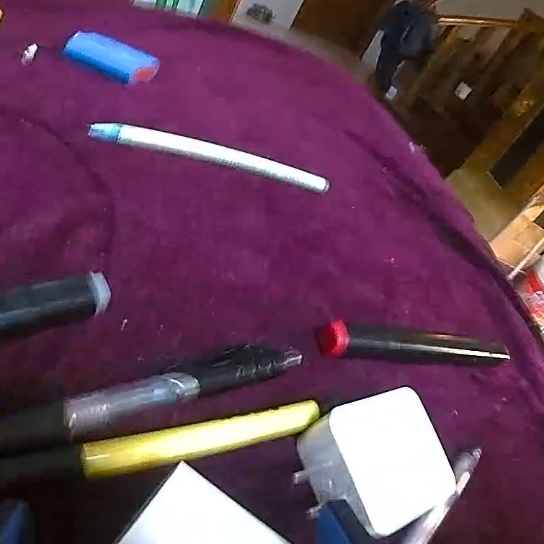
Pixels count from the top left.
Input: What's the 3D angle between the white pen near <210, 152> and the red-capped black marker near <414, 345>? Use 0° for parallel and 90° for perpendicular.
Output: 6°.
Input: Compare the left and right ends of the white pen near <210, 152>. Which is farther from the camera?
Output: Right.
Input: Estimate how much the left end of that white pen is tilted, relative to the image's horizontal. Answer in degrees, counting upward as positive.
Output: 14
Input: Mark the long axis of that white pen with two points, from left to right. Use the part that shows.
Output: <88, 128> and <328, 189>
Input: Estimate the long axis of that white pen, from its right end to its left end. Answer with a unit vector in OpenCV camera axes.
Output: x=-0.88, y=-0.20, z=-0.43
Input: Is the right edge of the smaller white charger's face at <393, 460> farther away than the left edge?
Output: Yes.
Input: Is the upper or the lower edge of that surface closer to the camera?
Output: Lower.
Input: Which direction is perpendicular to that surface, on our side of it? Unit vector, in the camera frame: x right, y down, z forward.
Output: x=0.41, y=-0.67, z=-0.61
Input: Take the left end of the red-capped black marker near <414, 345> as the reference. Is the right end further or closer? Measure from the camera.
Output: Further.
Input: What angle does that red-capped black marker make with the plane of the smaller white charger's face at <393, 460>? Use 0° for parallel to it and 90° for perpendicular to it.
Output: 1°.
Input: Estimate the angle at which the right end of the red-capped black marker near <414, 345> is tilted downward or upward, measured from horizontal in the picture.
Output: Down by 5°.
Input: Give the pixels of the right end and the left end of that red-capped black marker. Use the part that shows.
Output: <510, 355> and <316, 338>
